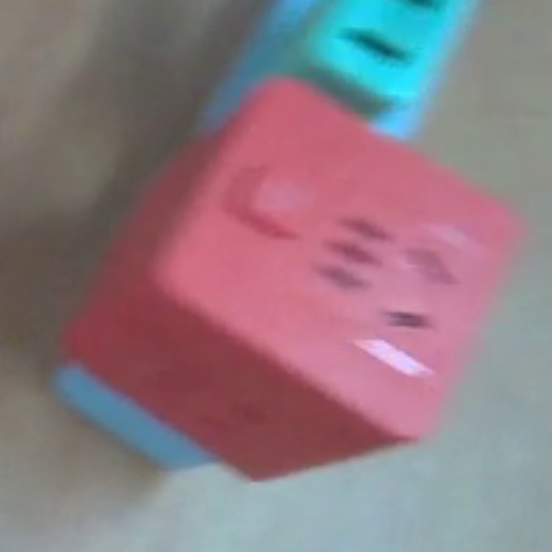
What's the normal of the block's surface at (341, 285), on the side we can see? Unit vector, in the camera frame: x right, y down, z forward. [0.48, -0.31, -0.82]
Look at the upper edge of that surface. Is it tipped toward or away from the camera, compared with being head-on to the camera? Away
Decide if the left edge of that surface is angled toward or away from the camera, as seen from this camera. Toward
